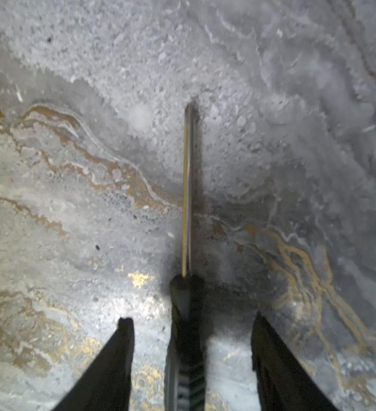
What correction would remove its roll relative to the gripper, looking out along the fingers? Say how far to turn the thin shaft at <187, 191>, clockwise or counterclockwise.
turn it CCW by 1°
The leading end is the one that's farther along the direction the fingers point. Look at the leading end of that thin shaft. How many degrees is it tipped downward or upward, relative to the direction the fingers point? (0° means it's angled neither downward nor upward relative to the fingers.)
up by 68°
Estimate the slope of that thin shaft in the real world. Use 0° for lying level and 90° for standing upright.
1°
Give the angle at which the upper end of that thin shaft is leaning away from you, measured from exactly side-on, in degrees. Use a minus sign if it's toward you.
-2
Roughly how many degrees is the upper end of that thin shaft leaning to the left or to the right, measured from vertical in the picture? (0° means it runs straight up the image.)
right by 1°
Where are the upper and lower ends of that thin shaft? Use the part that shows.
<190, 102> and <185, 276>
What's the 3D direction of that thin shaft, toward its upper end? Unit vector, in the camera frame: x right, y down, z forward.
x=0.03, y=-1.00, z=-0.08
